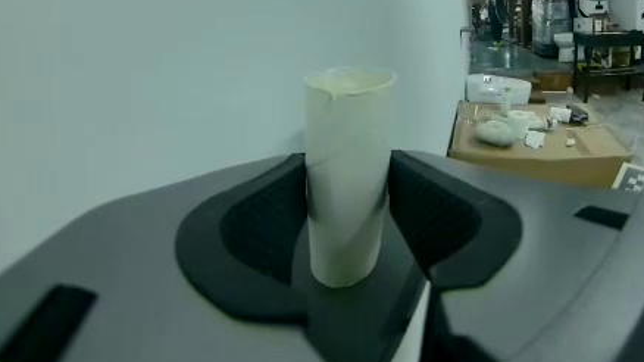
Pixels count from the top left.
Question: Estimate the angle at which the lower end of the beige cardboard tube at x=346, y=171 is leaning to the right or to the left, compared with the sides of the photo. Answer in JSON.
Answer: {"direction": "left", "degrees": 2}

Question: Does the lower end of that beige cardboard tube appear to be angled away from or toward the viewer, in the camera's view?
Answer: Away

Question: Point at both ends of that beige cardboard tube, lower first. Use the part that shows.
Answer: x=341, y=288 and x=350, y=66

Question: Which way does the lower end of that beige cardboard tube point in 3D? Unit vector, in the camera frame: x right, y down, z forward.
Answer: (0.01, 0.78, 0.63)

